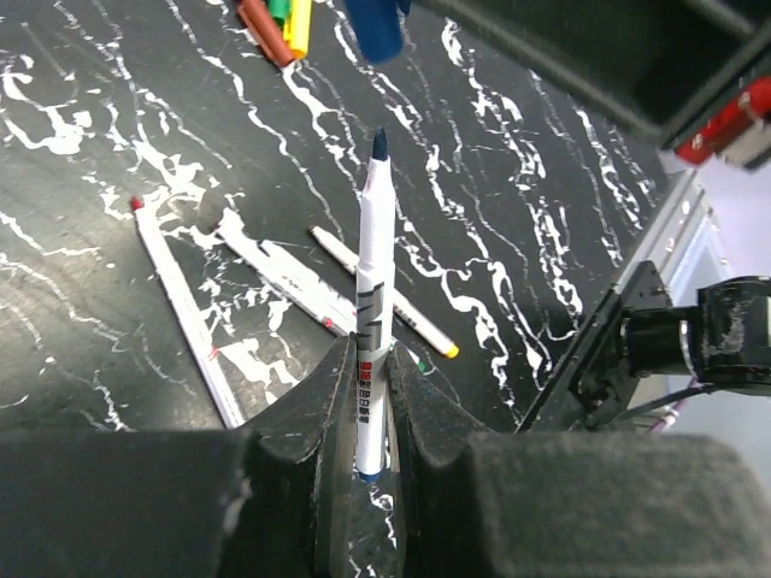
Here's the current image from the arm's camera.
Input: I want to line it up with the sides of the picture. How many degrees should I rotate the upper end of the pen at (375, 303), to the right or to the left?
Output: Turn it 2° to the left.
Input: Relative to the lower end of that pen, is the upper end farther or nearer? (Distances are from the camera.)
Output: Nearer.
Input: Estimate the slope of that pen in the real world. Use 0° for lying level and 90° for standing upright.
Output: 37°.
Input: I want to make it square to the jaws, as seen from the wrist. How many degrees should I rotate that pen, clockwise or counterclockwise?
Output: Turn it 2° counterclockwise.
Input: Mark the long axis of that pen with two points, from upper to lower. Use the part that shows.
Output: (382, 128) and (367, 482)
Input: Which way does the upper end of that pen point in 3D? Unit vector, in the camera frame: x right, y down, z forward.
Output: [0.05, -0.81, -0.58]
